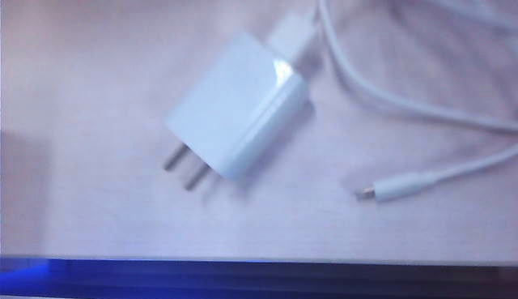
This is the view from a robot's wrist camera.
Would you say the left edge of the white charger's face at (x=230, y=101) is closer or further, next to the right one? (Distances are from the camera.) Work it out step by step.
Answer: Normal (right, down, forward): (-0.20, -0.21, -0.96)
Result: further
